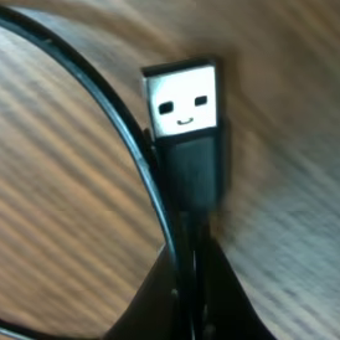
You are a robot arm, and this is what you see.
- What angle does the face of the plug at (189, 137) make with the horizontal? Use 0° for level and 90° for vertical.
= 16°
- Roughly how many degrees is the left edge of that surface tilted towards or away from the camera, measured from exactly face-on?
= towards by 6°
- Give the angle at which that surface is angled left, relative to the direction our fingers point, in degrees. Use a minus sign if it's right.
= -6
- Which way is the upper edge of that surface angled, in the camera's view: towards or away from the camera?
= towards
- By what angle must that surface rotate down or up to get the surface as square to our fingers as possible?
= turn it up by 5°
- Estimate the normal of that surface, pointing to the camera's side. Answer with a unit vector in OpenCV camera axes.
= [0.05, 0.62, -0.78]
